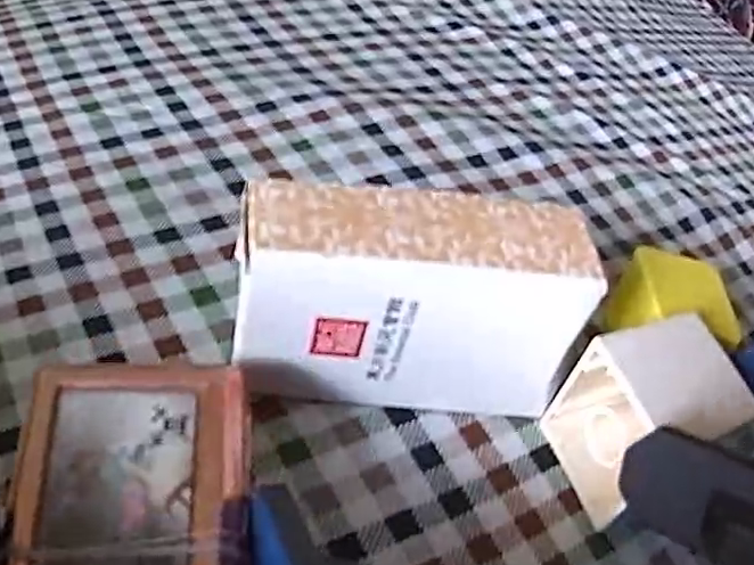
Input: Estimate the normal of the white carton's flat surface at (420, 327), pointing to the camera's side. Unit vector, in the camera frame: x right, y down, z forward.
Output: [0.12, 0.63, -0.77]
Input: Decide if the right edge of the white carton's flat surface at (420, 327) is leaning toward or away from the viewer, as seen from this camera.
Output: away from the viewer
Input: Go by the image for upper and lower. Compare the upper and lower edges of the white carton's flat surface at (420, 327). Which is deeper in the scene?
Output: the lower edge
